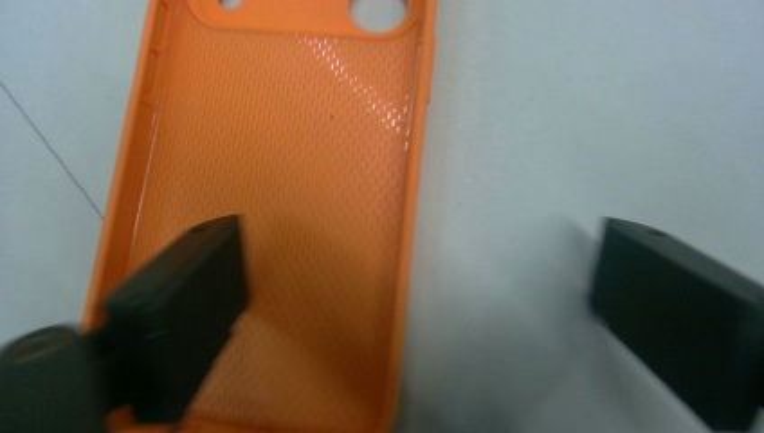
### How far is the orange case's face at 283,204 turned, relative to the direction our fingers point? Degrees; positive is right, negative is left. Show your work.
Normal (right, down, forward): (-0.03, -0.18, -0.98)
Fingers: (-0.01, -0.31, 0.95)
Result: -3

